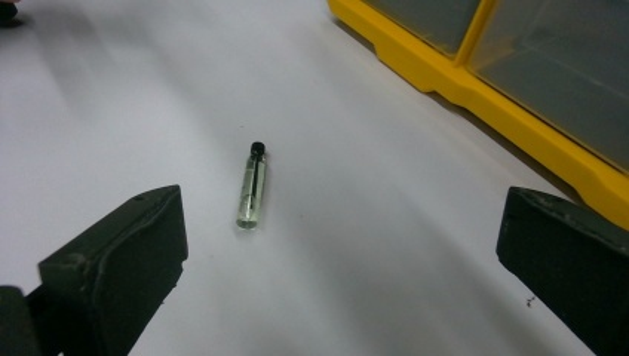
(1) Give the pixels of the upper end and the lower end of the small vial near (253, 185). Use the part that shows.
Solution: (260, 142) and (246, 229)
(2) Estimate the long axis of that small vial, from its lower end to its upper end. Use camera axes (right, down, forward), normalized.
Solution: (0.01, -0.78, 0.63)
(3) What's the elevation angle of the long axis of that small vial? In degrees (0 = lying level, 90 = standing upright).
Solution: 1 deg.
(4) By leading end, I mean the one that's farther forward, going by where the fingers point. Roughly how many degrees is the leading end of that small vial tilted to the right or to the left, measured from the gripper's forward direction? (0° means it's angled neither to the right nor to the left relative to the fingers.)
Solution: 0 deg.
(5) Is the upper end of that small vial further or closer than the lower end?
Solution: Further.
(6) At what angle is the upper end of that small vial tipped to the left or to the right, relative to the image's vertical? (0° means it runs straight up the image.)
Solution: Right by 9 deg.
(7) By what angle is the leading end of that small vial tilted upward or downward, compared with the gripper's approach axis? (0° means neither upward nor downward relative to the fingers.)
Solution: Up by 33 deg.
